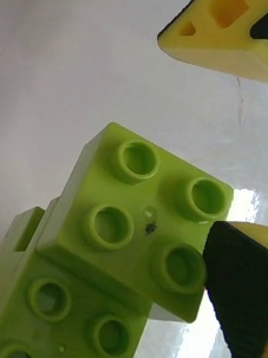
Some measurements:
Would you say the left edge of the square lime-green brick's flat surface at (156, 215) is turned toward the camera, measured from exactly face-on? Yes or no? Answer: Yes.
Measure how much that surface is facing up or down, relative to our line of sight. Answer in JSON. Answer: {"direction": "up", "degrees": 7}
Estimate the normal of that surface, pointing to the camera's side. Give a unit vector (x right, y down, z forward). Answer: x=0.36, y=-0.18, z=-0.91
